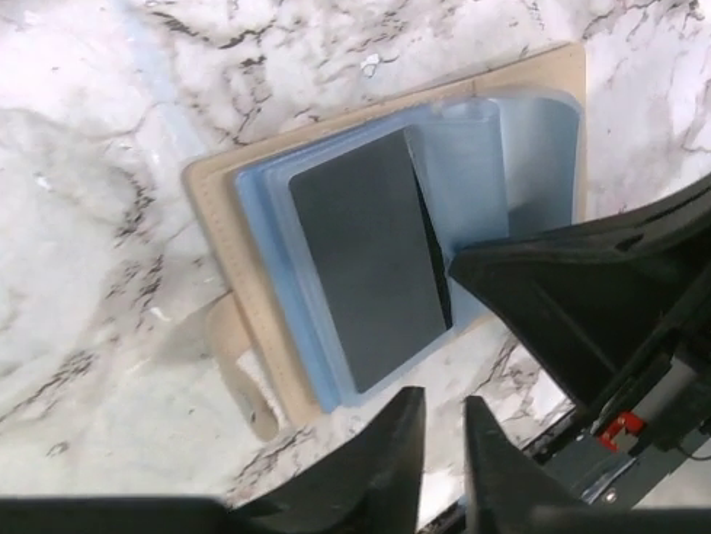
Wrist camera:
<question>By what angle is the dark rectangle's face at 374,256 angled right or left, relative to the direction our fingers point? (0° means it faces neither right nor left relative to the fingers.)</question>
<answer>38° right</answer>
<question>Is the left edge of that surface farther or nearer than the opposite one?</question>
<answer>nearer</answer>
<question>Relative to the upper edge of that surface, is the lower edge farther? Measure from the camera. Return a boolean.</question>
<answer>true</answer>
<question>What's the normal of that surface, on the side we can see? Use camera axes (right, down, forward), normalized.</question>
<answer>[0.45, 0.29, -0.85]</answer>
